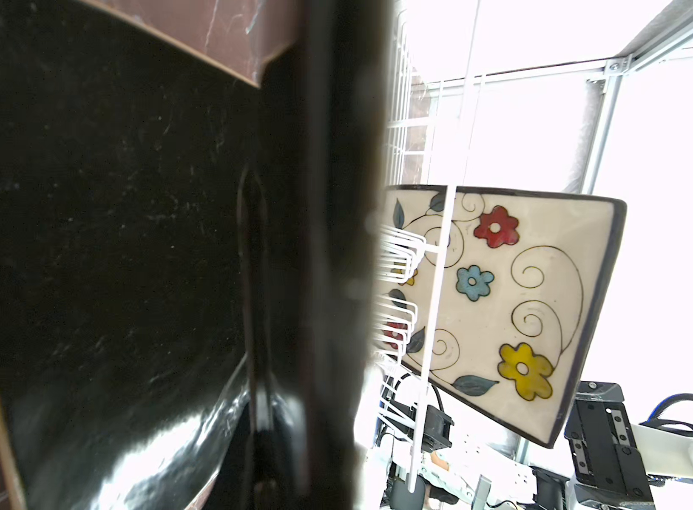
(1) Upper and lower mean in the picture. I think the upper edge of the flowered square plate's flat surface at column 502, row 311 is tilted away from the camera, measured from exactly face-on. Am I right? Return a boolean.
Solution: False
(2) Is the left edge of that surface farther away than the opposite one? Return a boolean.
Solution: True
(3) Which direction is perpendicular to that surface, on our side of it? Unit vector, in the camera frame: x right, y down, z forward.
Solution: x=-0.71, y=0.11, z=-0.70
